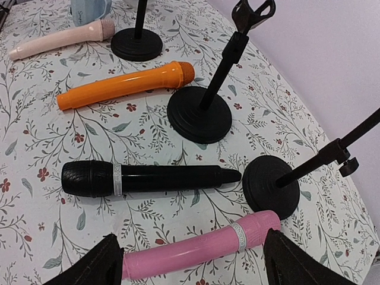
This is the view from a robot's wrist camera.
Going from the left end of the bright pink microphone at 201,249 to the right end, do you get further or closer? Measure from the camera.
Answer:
Further.
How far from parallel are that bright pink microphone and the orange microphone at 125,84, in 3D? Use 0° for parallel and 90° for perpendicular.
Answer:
10 degrees.
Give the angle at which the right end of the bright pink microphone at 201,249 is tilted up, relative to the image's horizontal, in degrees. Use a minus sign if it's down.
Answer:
18
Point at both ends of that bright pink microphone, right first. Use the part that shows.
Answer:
278,217 and 120,269
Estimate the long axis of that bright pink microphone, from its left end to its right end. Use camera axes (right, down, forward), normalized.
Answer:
x=0.94, y=-0.16, z=0.32
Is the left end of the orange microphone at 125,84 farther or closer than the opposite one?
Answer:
Closer.
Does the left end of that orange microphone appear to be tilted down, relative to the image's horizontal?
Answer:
Yes.
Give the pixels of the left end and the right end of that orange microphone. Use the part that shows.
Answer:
57,104 and 194,71
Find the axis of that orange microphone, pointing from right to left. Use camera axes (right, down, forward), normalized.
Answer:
x=-0.87, y=0.30, z=-0.39
